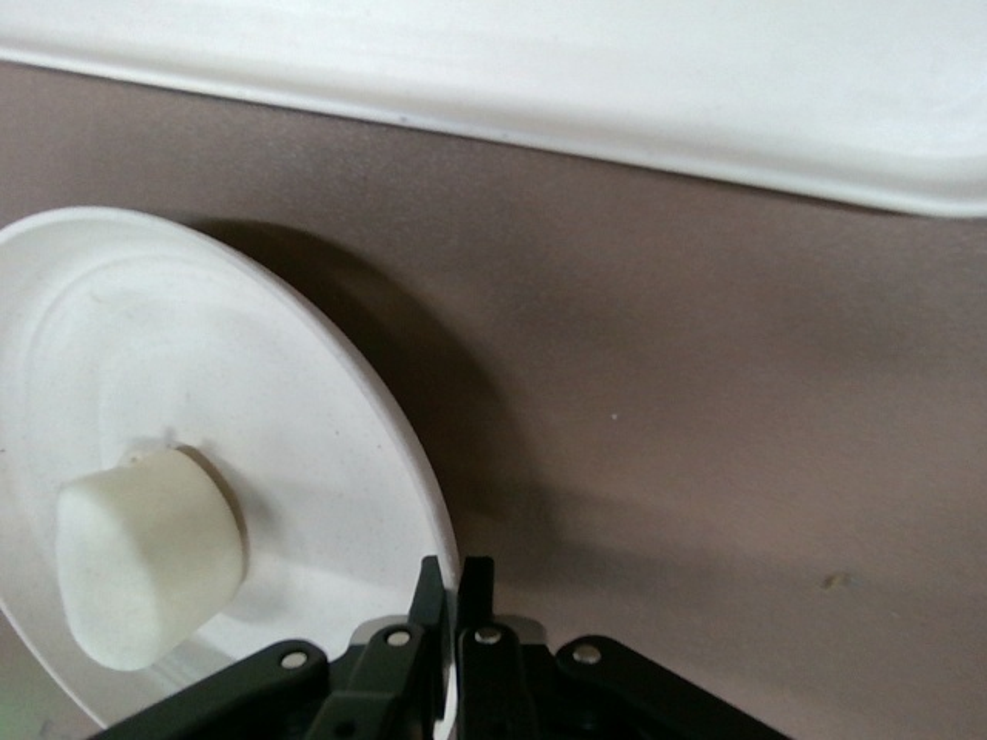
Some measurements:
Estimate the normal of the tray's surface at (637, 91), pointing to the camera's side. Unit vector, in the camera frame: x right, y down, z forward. (-0.33, 0.27, -0.90)
